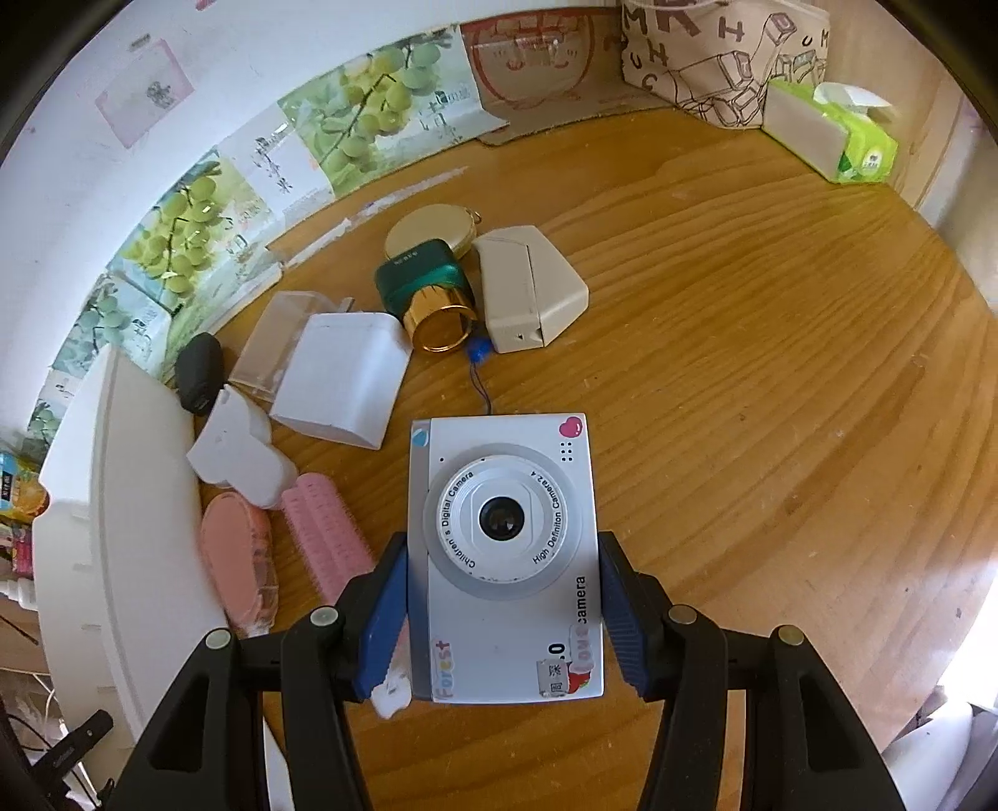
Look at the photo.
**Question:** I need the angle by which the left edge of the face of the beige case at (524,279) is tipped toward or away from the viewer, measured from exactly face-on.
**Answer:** away by 2 degrees

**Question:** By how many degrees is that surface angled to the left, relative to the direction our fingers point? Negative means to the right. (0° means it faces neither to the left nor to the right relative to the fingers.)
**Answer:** 5

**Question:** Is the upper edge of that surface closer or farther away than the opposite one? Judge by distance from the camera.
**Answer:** farther away

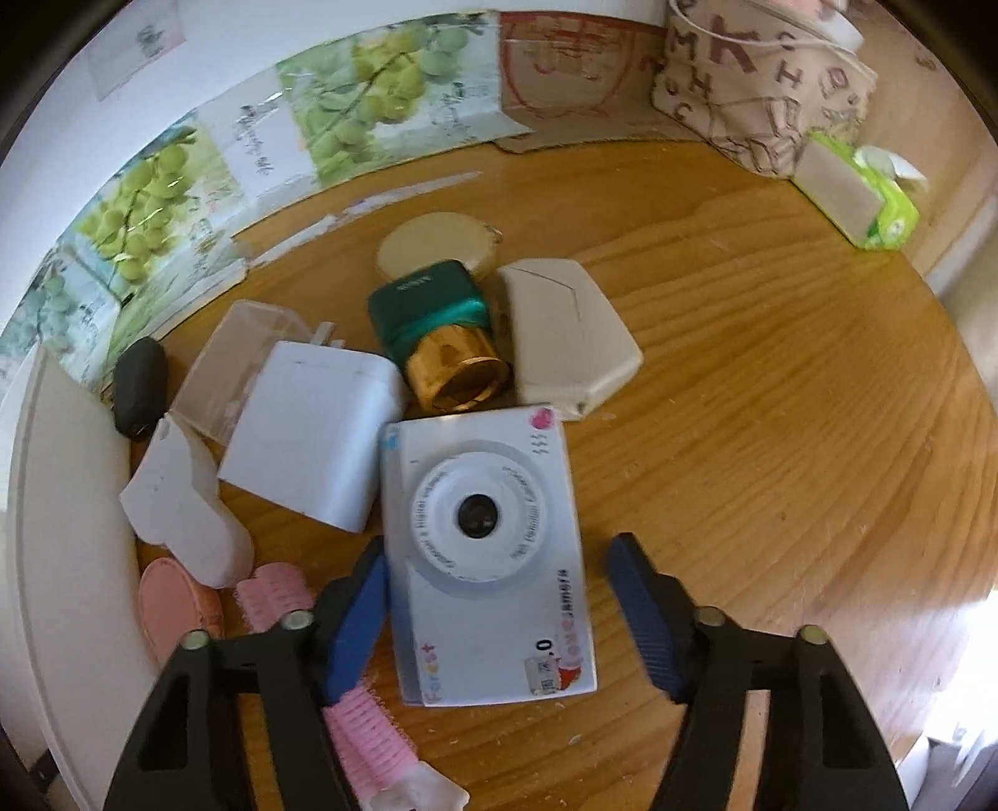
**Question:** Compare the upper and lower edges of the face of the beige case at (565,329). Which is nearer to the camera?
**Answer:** lower

